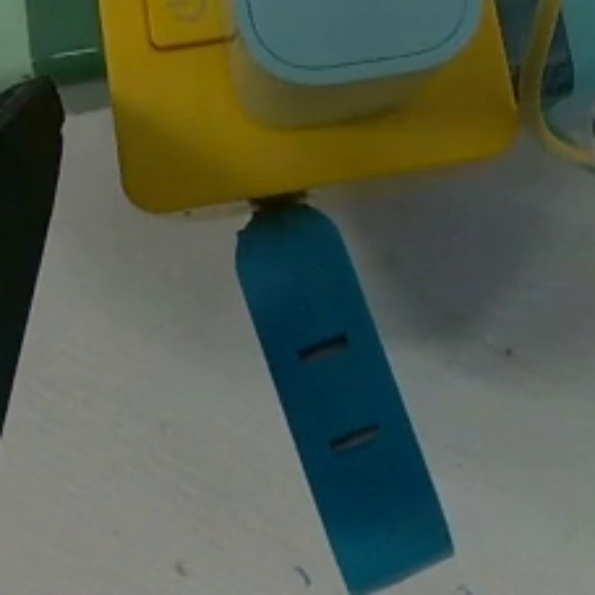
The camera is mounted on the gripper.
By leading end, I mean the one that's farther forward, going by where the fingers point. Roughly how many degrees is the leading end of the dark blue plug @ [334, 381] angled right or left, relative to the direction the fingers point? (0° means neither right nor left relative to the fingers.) left by 24 degrees
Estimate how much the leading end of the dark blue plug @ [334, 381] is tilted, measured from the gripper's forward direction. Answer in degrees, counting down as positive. -26
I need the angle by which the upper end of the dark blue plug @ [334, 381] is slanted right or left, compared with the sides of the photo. left by 20 degrees
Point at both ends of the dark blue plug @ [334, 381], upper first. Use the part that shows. [269, 206] and [407, 577]
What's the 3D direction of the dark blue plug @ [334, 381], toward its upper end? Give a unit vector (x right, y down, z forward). x=-0.36, y=-0.93, z=-0.04
